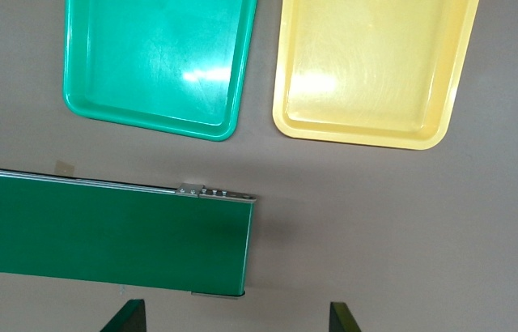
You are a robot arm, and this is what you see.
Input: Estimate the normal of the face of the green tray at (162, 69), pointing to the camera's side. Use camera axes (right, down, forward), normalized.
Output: x=0.01, y=0.15, z=-0.99
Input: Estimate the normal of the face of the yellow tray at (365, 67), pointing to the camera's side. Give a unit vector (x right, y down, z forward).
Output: x=0.01, y=0.16, z=-0.99
